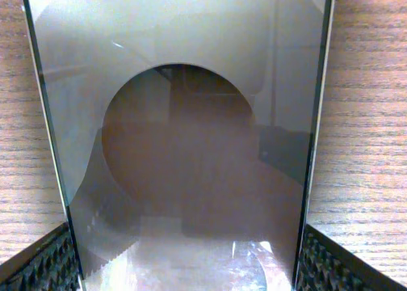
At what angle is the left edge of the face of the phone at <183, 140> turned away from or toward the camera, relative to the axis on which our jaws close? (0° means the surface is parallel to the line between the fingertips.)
1° away.

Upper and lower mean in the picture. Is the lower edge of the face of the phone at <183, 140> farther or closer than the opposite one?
Farther.

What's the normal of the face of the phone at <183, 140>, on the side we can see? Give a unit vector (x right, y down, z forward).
x=0.02, y=0.33, z=-0.94

